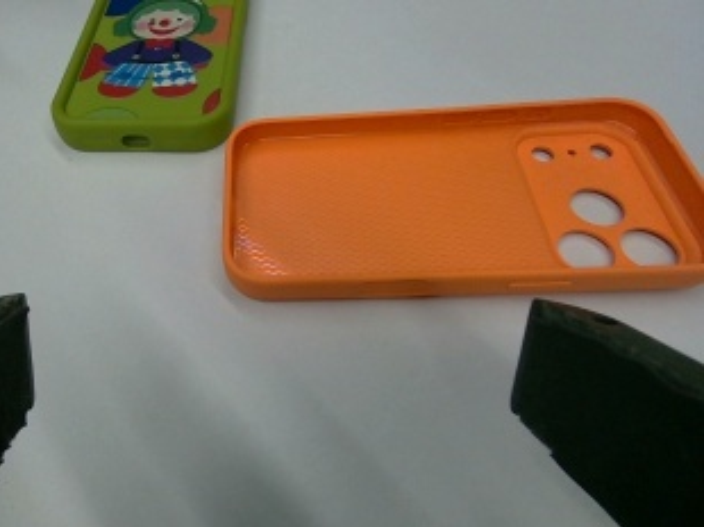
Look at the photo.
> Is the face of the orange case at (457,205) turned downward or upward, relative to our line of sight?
Up.
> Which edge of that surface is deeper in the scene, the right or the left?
Right.
